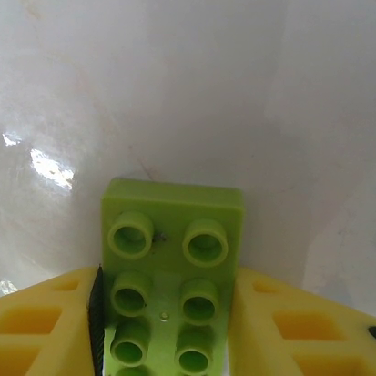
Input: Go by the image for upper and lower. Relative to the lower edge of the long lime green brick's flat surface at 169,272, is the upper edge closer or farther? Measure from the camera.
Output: Closer.
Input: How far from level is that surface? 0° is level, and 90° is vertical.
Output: 2°.
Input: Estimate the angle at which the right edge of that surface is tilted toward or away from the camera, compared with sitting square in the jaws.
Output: 6° toward.
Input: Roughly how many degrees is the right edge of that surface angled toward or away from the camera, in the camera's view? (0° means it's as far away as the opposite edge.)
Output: 6° toward.
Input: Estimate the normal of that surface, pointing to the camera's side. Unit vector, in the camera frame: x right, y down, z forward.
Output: x=-0.04, y=0.38, z=-0.92
